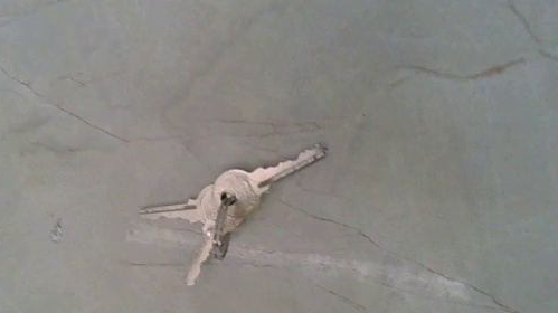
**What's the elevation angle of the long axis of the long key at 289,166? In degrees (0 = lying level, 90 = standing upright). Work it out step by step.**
Ends: right 327,149; left 253,182
Axis, left to right (right, down, forward): x=0.88, y=-0.41, z=-0.24
Up: x=-0.17, y=0.22, z=-0.96
Result: 1°

